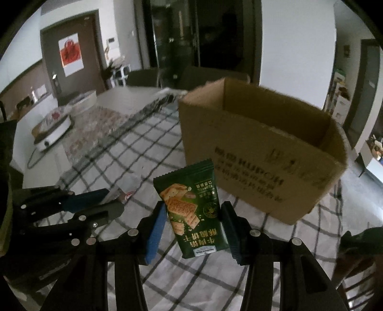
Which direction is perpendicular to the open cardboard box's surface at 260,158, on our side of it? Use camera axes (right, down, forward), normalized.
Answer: [-0.64, 0.57, -0.52]
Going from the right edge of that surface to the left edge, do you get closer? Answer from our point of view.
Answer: no
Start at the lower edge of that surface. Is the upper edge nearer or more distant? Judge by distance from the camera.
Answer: nearer
